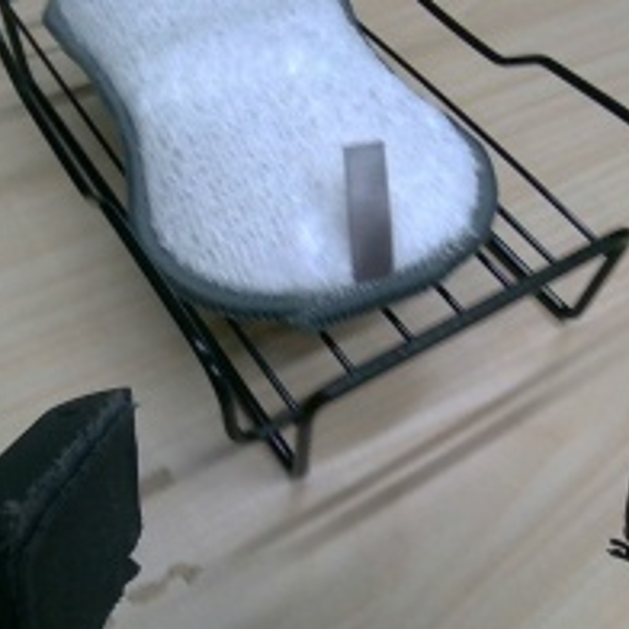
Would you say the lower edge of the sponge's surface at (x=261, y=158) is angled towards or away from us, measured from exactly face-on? towards
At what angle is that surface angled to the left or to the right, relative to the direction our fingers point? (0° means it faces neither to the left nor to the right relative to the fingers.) 5 deg right
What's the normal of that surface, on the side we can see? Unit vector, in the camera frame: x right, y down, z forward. x=0.05, y=-0.53, z=-0.85
